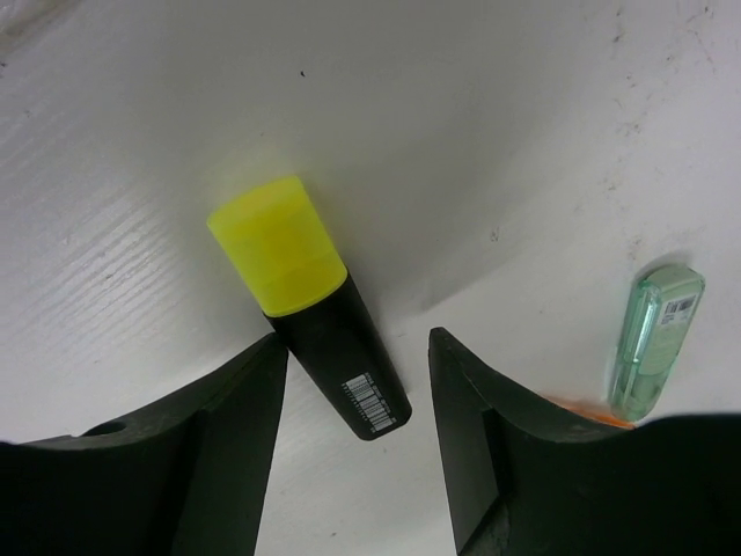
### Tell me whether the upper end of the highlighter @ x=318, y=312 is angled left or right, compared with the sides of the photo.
Left.

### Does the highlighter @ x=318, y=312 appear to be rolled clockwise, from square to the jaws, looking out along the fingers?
No.

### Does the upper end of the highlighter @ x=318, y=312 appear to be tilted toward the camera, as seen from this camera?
Yes.

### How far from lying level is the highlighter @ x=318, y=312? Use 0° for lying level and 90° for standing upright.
2 deg.

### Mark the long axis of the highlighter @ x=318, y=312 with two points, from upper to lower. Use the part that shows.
x=246, y=192 and x=390, y=432

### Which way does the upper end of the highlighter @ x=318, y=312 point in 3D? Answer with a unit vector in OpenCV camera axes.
[-0.37, -0.76, -0.53]

